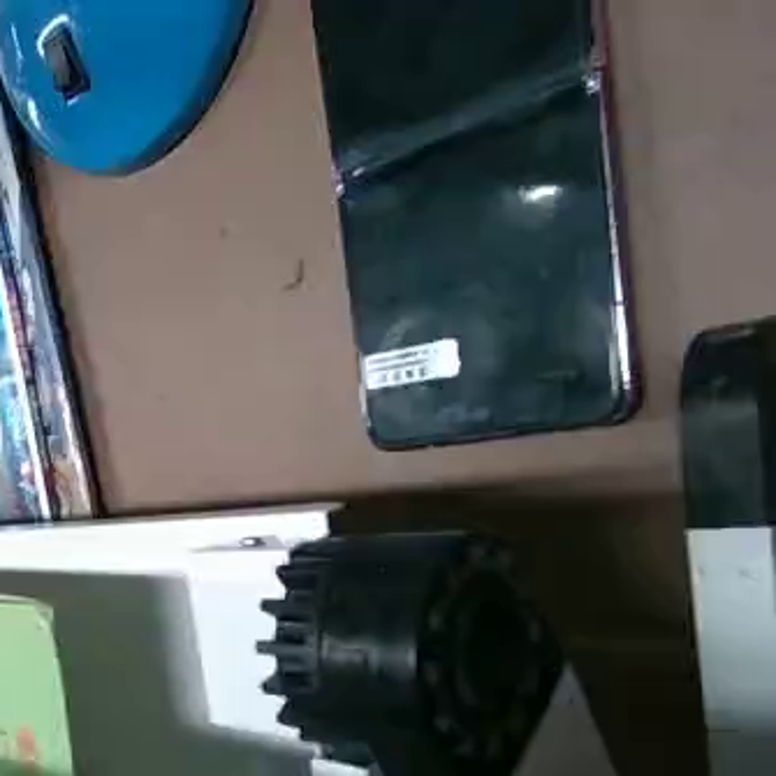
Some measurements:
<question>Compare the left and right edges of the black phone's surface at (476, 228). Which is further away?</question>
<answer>Left.</answer>
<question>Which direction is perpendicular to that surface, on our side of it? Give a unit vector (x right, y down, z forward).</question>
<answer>(-0.54, 0.06, -0.84)</answer>
